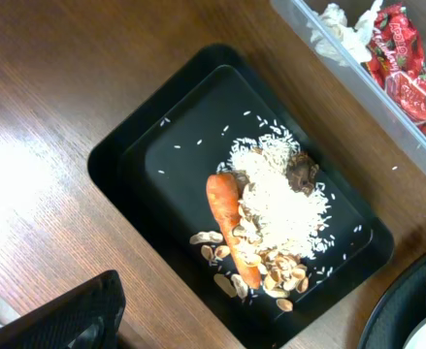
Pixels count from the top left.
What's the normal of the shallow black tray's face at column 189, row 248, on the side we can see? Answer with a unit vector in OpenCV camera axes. (-0.20, 0.09, -0.98)
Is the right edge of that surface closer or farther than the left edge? closer
